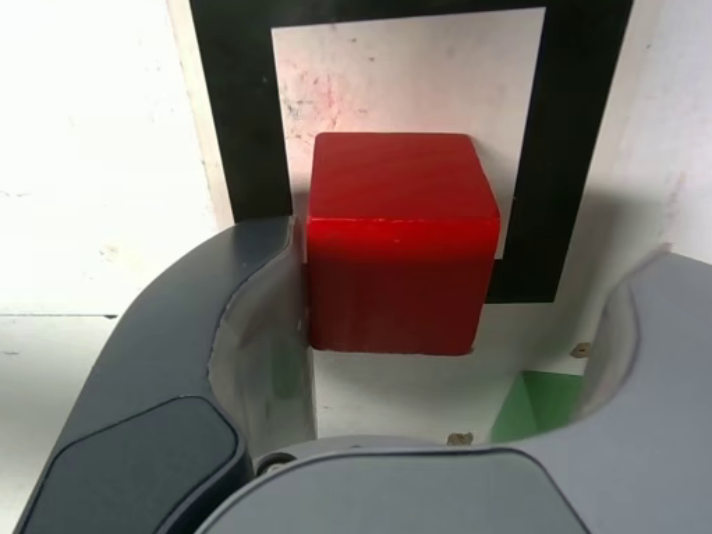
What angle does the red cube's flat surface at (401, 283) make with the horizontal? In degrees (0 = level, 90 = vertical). 3°
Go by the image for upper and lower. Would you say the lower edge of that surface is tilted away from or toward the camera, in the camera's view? Away
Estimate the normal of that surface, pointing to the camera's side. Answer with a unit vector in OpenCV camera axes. [-0.01, 0.58, -0.81]
